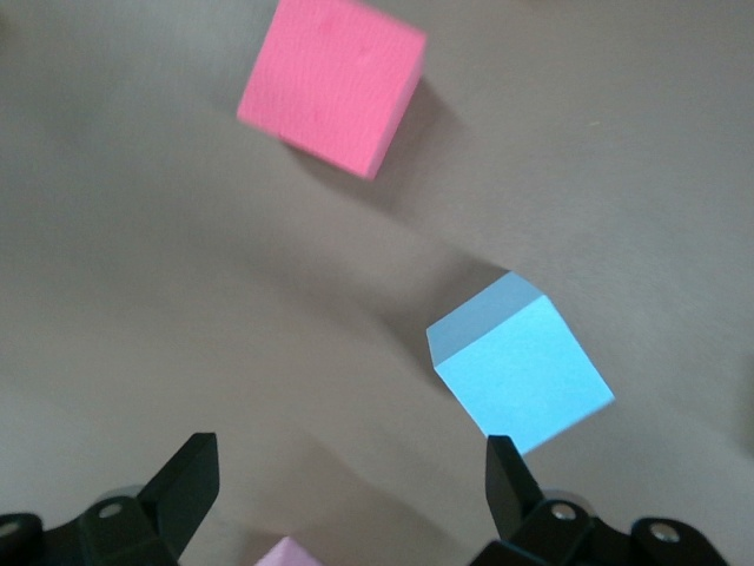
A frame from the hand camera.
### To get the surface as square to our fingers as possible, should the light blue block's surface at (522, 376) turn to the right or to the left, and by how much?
turn it 3 deg right

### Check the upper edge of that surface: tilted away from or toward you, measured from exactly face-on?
toward

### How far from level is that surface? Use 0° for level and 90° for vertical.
1 deg

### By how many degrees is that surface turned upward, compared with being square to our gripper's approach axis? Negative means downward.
-6

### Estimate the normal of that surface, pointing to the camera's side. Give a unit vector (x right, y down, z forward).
[-0.06, 0.19, -0.98]

